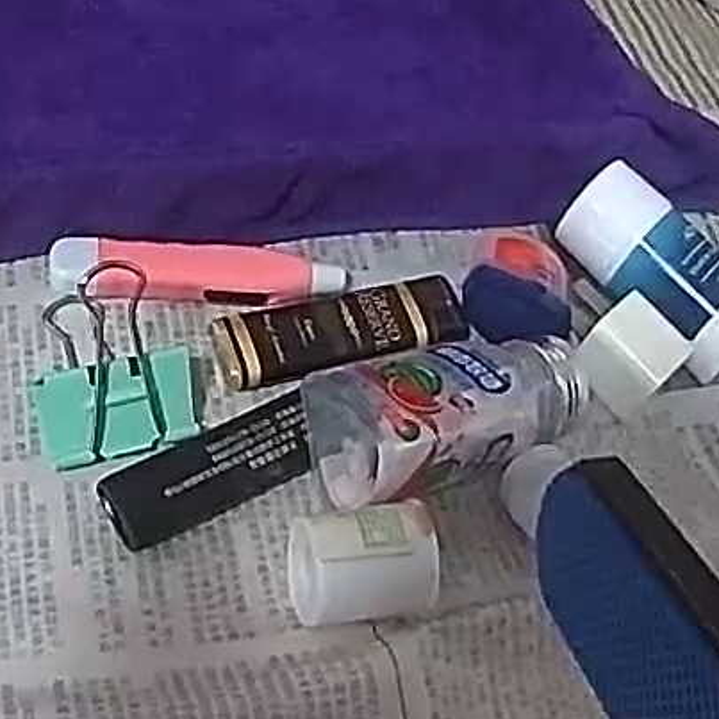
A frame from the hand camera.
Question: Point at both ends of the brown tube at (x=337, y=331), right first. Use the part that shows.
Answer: (x=460, y=304) and (x=214, y=357)

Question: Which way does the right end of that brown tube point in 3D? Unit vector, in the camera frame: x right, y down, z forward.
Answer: (0.87, -0.19, 0.45)

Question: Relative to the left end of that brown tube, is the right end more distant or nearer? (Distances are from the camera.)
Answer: More distant

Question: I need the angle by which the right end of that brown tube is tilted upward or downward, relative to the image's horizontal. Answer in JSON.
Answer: {"direction": "up", "degrees": 12}

